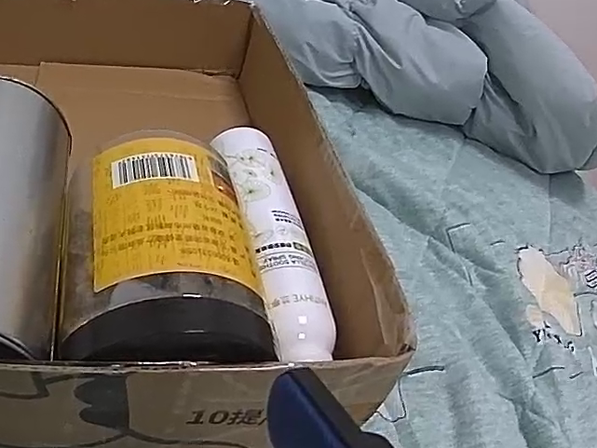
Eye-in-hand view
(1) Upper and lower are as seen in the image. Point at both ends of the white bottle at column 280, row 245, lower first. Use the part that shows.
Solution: column 311, row 367 and column 241, row 124
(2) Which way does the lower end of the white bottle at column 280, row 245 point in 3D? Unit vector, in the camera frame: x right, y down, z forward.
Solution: (0.25, 0.68, -0.69)
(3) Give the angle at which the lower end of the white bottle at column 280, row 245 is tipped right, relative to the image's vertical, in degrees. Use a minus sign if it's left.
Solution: 16
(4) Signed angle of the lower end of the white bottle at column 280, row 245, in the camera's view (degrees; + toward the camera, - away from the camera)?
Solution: 44
